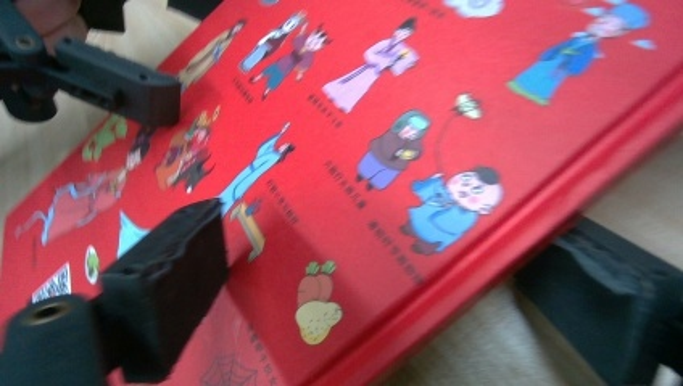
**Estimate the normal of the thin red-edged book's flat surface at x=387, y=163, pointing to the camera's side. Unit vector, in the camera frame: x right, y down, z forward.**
(-0.43, -0.41, -0.81)

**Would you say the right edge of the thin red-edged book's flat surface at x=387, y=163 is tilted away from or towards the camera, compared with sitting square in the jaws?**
towards

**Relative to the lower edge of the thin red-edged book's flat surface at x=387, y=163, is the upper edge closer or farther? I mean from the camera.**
farther

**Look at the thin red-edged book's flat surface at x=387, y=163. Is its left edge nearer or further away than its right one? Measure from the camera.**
further away

